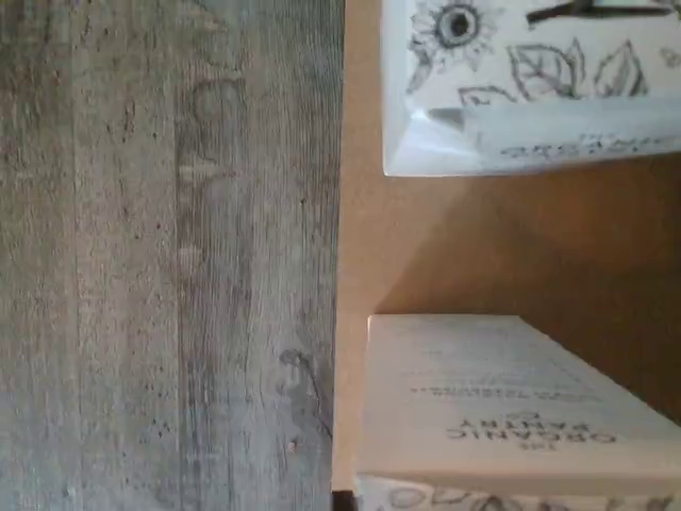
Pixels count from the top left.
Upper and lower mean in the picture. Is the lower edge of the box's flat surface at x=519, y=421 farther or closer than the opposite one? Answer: Closer
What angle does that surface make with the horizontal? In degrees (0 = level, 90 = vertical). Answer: 88 deg
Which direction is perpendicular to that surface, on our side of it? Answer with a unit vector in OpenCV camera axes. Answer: x=0.01, y=-1.00, z=-0.05
